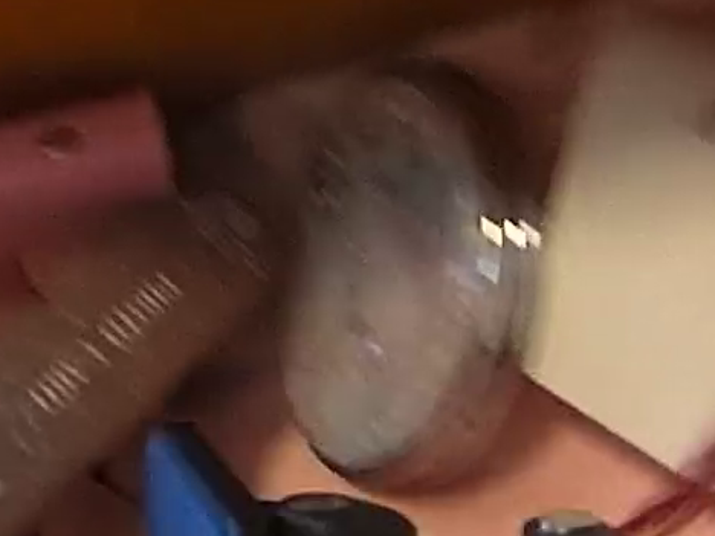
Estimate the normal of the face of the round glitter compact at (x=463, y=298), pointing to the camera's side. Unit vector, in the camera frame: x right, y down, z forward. x=-0.68, y=0.03, z=-0.73
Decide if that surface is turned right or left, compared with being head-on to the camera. Left
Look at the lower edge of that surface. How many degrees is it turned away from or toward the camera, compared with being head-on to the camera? Away by 3 degrees
